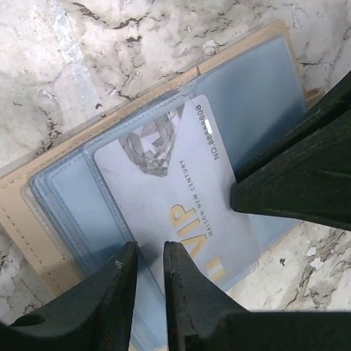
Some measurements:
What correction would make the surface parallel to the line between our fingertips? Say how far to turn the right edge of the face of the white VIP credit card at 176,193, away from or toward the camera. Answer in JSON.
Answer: {"turn": "toward", "degrees": 29}
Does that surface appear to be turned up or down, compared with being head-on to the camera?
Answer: down
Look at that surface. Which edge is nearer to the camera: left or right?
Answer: left
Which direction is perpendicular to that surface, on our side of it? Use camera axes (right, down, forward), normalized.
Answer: [0.51, 0.08, -0.85]
